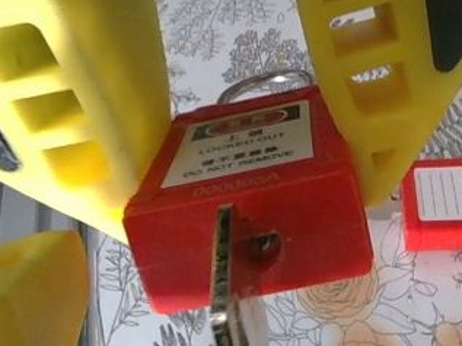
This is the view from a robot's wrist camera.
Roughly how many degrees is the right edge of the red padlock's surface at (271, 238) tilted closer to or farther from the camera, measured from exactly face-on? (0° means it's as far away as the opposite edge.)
1 degree closer to the camera
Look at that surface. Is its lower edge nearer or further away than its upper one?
further away
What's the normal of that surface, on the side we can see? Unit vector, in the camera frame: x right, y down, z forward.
x=-0.09, y=0.44, z=-0.89
